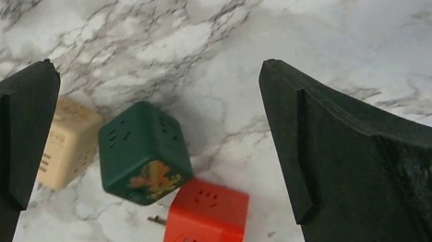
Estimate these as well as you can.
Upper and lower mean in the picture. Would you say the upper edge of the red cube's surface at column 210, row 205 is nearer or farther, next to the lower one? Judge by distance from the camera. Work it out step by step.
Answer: Normal (right, down, forward): [0.17, -0.91, -0.38]
Result: farther
